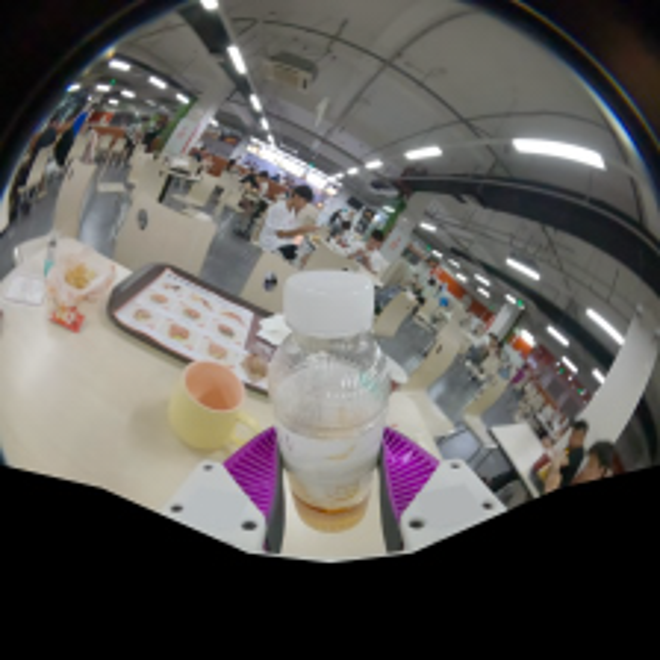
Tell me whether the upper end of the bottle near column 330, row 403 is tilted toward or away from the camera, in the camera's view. Toward.
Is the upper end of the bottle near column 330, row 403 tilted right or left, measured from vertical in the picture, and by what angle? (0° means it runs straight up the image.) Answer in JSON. {"direction": "left", "degrees": 2}
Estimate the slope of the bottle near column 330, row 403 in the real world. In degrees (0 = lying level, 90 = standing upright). 55 degrees.
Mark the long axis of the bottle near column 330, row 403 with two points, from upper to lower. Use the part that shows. column 326, row 271 and column 335, row 531
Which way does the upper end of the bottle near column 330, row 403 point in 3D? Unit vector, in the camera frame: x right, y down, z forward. [-0.03, -0.96, -0.27]
